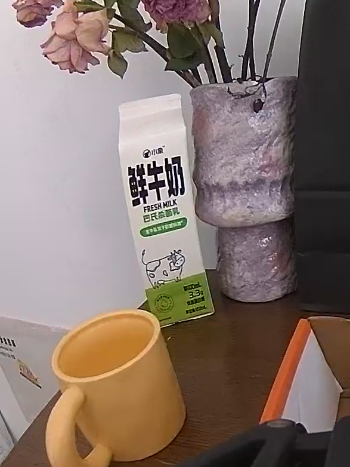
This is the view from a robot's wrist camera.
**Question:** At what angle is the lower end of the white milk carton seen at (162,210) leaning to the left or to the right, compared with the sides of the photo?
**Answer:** 8° to the right.

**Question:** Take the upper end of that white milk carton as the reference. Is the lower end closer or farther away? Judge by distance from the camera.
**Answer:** Farther away.

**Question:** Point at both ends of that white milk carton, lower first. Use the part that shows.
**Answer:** (184,322) and (152,97)

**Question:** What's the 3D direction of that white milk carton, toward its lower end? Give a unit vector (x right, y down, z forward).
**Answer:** (0.18, 0.95, 0.24)

